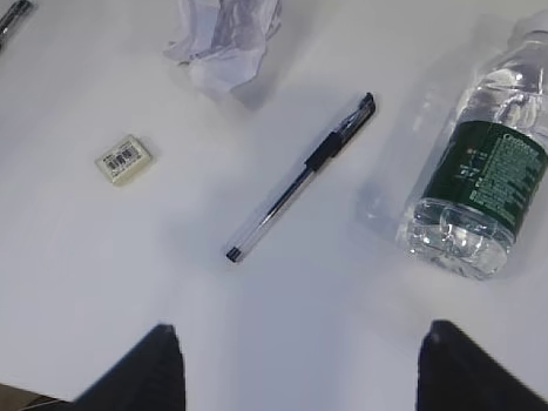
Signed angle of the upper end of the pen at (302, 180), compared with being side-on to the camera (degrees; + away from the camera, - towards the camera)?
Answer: 6
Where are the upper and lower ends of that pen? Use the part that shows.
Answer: (374, 97) and (231, 261)
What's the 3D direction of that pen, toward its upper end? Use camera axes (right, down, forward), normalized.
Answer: [0.66, -0.75, 0.04]
